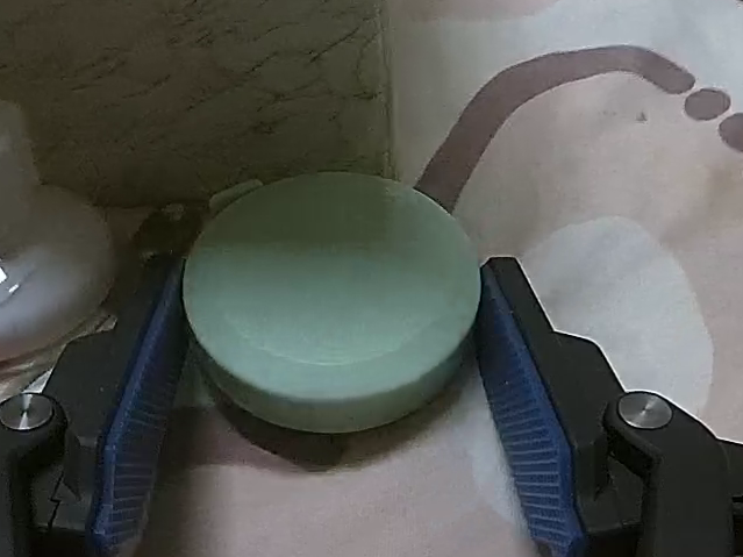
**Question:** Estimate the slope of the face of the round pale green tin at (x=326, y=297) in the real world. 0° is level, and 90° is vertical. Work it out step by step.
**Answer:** Normal (right, down, forward): [0.01, -0.58, -0.81]
Up: [-0.07, -0.58, -0.81]
Result: 4 deg

